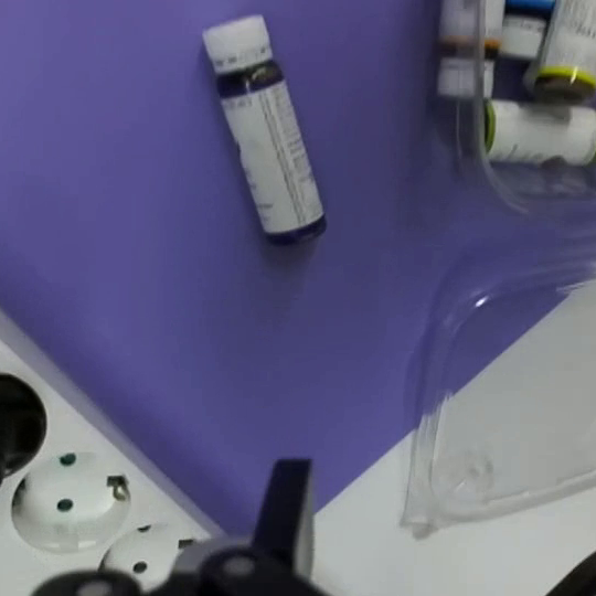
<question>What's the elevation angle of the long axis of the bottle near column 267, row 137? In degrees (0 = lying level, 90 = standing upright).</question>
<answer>3 deg</answer>
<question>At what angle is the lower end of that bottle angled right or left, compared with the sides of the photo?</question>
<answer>17 deg right</answer>
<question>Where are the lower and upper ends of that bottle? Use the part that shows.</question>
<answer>column 300, row 242 and column 232, row 22</answer>
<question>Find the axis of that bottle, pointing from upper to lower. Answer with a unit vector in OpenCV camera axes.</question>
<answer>x=0.29, y=0.91, z=0.30</answer>
